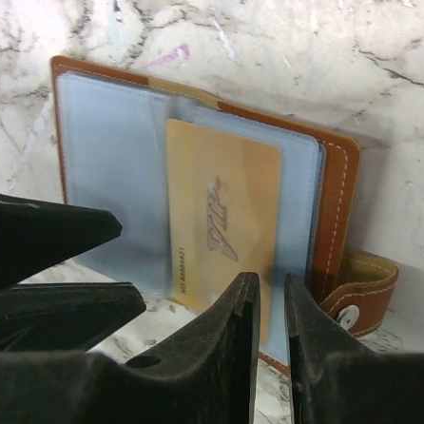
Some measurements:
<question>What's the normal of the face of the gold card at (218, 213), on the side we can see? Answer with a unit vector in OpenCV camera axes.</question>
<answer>[-0.71, 0.28, -0.65]</answer>
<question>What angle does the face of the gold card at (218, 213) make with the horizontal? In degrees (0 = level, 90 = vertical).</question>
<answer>7°</answer>
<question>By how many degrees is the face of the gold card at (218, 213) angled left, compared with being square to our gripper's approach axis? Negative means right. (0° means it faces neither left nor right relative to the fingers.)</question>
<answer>39</answer>
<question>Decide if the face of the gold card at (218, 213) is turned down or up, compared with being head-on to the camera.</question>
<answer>Down</answer>
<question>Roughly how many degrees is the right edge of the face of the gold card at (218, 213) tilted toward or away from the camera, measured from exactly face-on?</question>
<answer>46° toward</answer>
